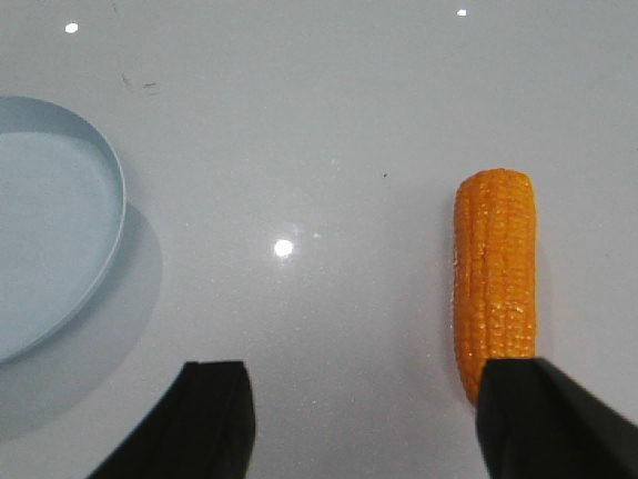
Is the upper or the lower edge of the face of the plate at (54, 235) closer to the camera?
Lower

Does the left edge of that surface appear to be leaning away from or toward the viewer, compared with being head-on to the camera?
Away

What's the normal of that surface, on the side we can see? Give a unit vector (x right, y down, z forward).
(-0.12, -0.52, -0.85)

